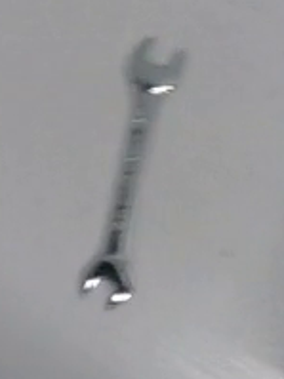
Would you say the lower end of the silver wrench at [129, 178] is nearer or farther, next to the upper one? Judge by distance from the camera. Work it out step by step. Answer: Ends: lower [99, 305]; upper [161, 40]
Axis, upper to lower (right, down, forward): [-0.21, 0.94, -0.27]
Result: Nearer
